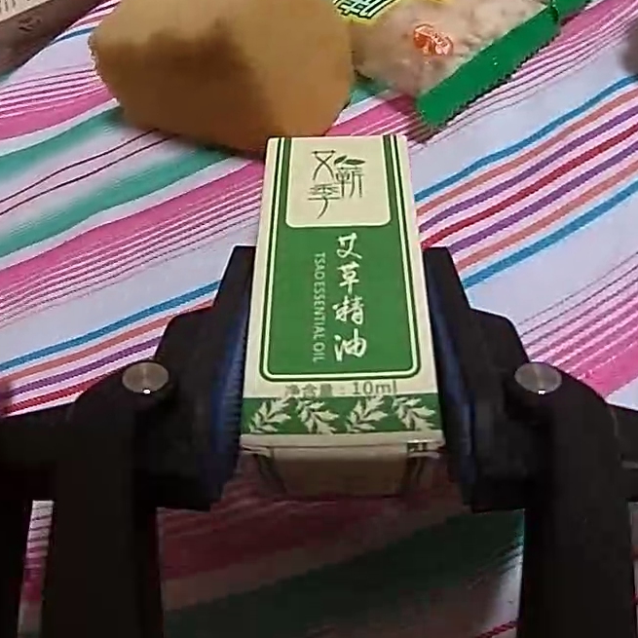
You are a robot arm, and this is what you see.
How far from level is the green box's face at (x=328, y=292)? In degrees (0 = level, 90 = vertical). 14°
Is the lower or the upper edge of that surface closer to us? the lower edge
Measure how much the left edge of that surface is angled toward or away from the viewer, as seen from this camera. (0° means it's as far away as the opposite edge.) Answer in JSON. {"direction": "away", "degrees": 4}
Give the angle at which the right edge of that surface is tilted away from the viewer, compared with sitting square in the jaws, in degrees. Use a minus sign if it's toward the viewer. -3
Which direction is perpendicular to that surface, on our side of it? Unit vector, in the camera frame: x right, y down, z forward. [-0.07, -0.53, -0.85]
